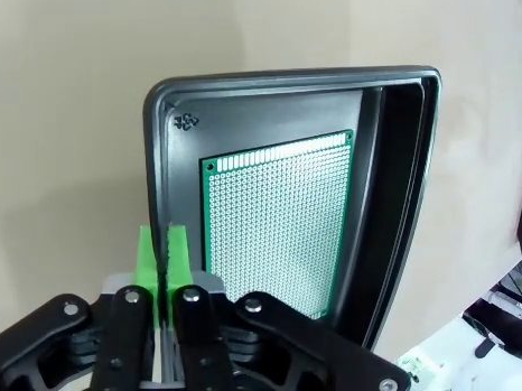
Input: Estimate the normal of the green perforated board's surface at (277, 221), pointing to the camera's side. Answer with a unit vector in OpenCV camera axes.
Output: x=0.47, y=0.41, z=-0.78
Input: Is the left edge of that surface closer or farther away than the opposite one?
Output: closer
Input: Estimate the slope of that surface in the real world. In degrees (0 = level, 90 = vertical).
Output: 4°
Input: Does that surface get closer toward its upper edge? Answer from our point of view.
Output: yes
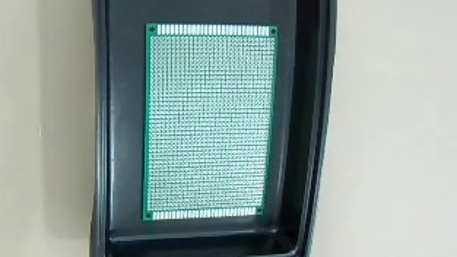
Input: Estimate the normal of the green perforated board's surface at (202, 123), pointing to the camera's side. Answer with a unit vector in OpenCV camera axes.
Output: x=0.32, y=0.27, z=-0.91
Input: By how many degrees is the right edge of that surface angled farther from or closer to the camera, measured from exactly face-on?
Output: farther from the camera by 16°
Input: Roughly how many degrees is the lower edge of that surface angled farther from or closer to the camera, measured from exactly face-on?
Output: farther from the camera by 15°
